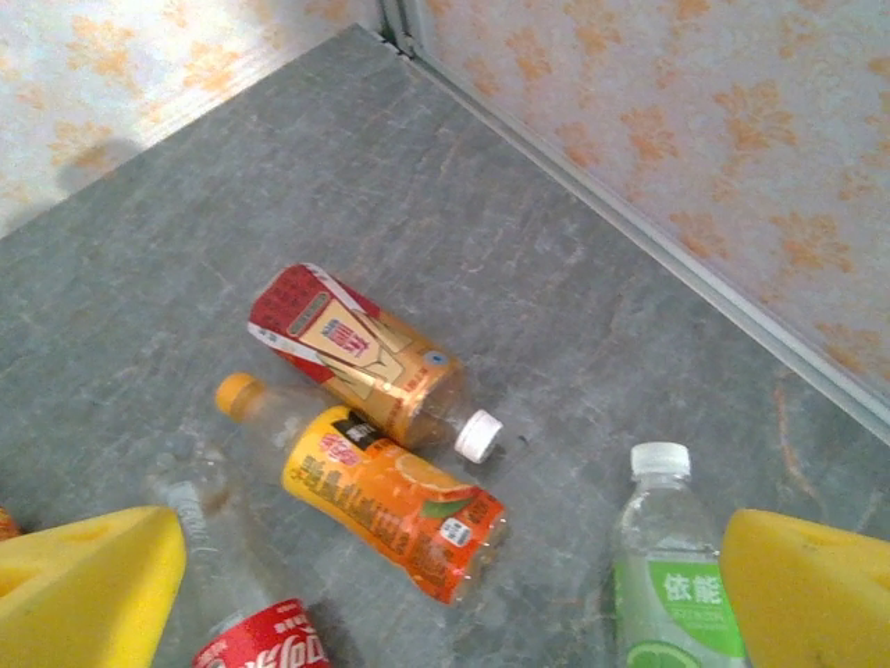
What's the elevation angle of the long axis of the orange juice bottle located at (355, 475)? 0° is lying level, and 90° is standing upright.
3 deg
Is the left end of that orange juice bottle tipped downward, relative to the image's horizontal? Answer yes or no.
No
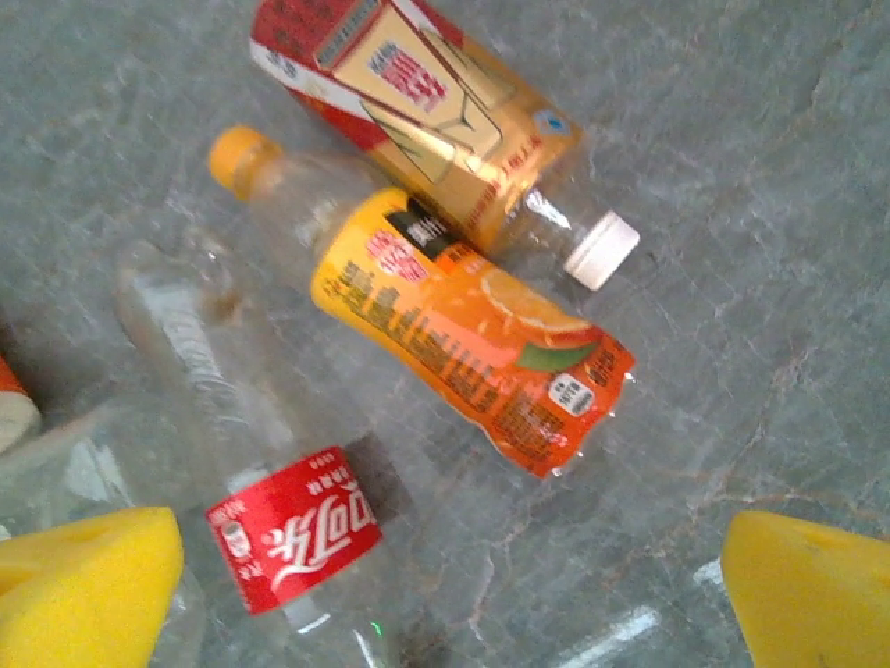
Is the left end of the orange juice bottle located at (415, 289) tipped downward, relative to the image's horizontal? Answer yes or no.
No
